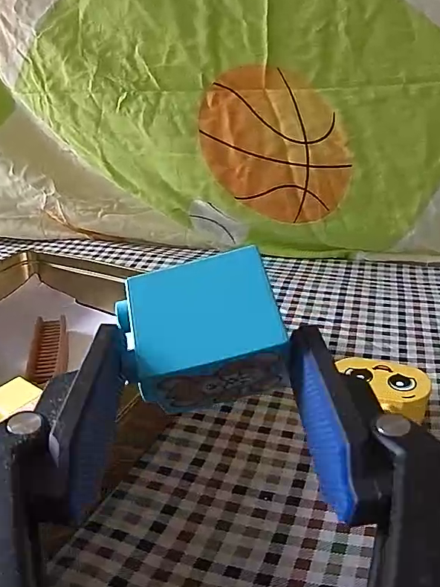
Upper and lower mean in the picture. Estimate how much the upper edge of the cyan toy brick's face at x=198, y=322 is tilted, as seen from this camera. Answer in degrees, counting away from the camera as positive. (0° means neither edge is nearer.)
27
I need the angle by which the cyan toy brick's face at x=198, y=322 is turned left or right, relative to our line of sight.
12 degrees left
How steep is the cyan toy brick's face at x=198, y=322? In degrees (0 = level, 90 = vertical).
35 degrees
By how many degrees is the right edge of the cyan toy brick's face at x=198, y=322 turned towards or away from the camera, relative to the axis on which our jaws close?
11 degrees towards
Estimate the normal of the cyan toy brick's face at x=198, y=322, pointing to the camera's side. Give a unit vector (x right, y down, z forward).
(-0.15, -0.50, -0.85)
